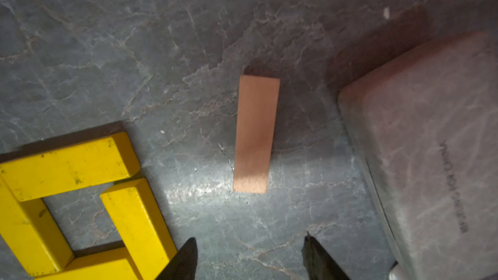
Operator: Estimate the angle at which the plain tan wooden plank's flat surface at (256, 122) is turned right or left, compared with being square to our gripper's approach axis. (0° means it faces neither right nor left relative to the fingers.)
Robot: left by 6°
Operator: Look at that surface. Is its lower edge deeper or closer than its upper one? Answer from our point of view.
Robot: deeper
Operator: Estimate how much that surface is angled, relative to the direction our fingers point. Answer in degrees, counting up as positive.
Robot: 9
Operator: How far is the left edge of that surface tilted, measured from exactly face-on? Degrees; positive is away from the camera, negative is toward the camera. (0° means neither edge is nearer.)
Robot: 4
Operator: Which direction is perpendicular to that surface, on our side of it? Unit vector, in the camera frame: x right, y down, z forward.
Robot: (-0.11, 0.25, -0.96)
